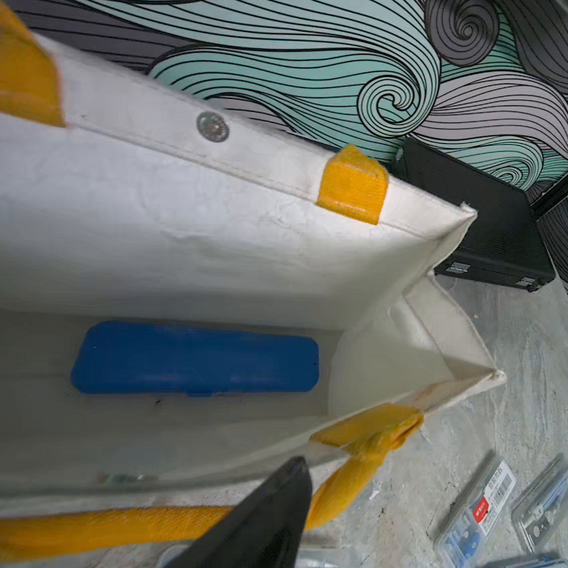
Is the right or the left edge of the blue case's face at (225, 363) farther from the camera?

the right edge

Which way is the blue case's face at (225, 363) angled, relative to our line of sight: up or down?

up

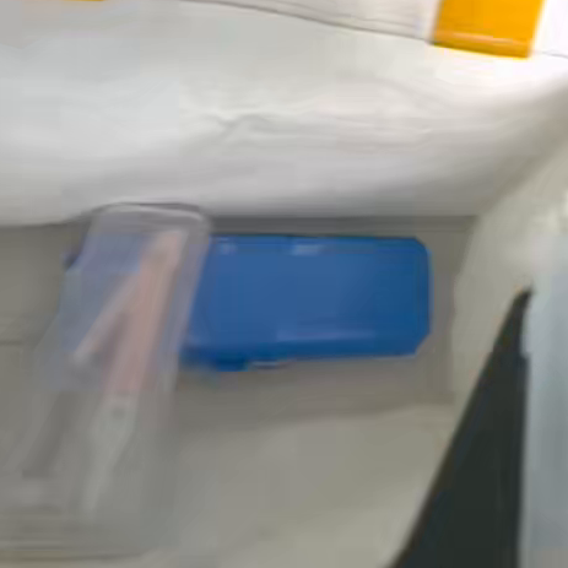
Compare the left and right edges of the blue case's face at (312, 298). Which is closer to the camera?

the left edge

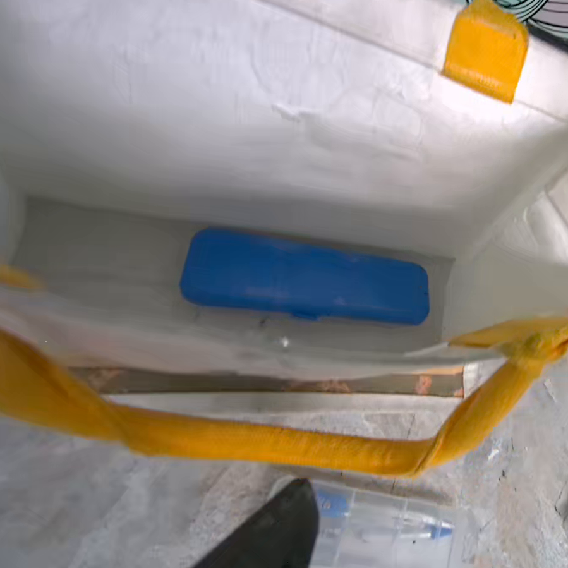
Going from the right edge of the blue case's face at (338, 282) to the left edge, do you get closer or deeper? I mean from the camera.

closer

